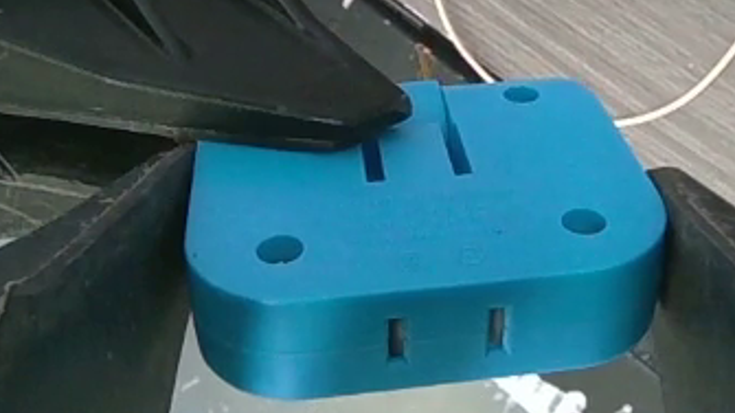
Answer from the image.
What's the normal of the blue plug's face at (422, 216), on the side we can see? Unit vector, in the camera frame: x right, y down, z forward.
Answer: x=-0.02, y=-0.80, z=-0.60
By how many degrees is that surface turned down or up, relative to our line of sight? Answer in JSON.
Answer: {"direction": "up", "degrees": 52}
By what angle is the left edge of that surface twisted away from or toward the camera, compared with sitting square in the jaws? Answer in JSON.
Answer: {"direction": "toward", "degrees": 1}
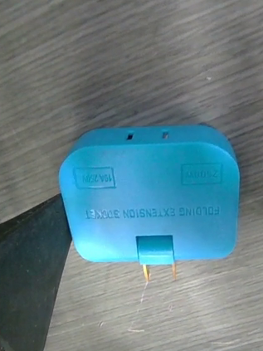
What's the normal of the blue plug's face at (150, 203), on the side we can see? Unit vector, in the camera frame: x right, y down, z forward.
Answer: x=-0.13, y=0.43, z=-0.89
